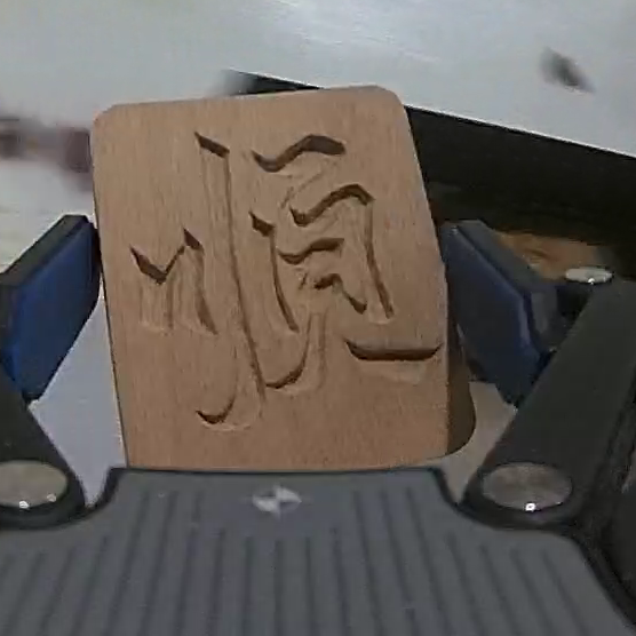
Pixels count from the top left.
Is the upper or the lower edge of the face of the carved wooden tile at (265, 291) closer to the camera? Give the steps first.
Normal (right, down, forward): [0.06, -0.17, -0.98]
Result: lower

